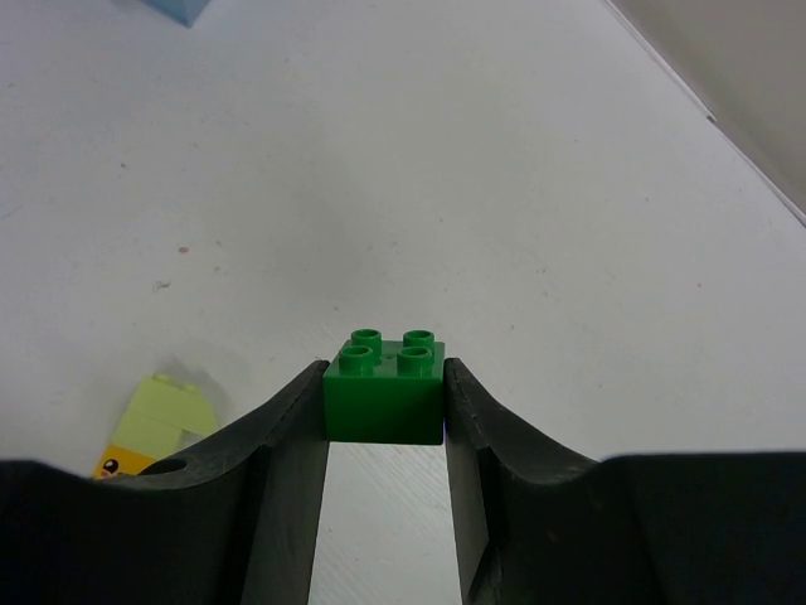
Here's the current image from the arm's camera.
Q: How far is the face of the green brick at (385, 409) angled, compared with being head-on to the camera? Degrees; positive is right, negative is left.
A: -5
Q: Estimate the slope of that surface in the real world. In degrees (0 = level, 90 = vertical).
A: 37 degrees
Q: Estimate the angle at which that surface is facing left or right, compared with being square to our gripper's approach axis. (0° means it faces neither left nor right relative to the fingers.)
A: 2 degrees left
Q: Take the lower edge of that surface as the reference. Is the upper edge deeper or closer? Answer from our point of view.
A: Closer
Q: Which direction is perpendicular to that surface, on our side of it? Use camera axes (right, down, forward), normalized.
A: (-0.04, 0.28, -0.96)
